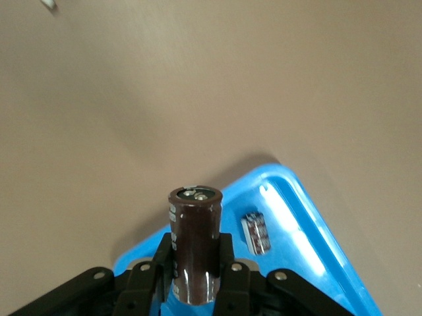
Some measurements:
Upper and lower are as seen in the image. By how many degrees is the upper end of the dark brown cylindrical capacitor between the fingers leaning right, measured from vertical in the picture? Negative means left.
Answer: -3
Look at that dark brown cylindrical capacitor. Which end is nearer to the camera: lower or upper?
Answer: the upper end
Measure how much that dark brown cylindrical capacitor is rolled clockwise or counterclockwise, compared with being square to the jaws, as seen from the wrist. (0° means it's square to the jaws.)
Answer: 0°
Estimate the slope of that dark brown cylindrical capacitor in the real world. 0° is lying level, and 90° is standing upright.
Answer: 6°
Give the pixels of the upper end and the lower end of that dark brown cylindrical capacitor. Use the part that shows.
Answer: [192, 186] and [197, 304]
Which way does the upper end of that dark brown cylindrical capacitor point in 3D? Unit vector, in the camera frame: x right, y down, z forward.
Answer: (-0.03, -0.97, -0.23)
